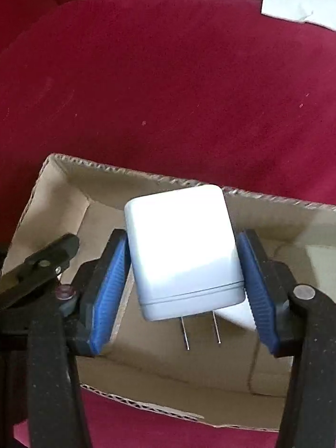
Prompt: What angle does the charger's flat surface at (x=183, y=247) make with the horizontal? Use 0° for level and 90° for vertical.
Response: 9°

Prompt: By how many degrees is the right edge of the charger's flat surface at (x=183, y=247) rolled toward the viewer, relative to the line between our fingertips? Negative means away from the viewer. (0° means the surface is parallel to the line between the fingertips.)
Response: 1

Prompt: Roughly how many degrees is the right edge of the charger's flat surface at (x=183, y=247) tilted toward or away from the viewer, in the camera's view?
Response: Toward the viewer by 1°

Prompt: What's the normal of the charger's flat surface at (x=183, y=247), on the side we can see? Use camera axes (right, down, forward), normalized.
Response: (-0.07, -0.18, -0.98)

